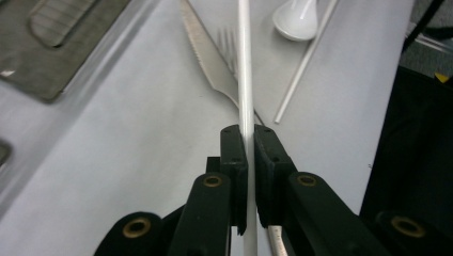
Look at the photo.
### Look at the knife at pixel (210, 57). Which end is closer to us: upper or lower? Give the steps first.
Ends: upper (179, 1); lower (237, 106)
Axis, lower to upper (right, down, forward): [-0.47, -0.88, 0.10]
Result: the lower end

